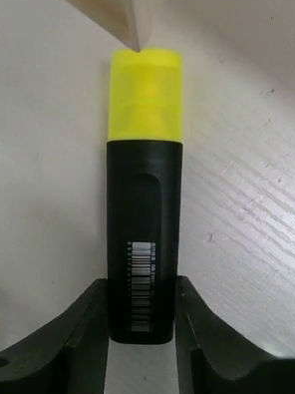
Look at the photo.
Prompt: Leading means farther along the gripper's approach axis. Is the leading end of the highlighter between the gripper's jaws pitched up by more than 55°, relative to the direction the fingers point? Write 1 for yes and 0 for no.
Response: 0

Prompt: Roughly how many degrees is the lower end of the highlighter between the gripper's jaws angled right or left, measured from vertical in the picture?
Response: 0°.

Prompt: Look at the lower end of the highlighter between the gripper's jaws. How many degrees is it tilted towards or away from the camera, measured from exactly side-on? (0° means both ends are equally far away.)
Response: Towards by 3°.

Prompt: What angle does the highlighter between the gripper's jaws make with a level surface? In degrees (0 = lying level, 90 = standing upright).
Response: 1°.

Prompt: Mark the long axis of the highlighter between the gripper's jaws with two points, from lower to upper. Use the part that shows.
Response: (144, 343) and (144, 48)

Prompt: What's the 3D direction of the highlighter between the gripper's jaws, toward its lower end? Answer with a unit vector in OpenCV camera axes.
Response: [0.00, 1.00, -0.05]

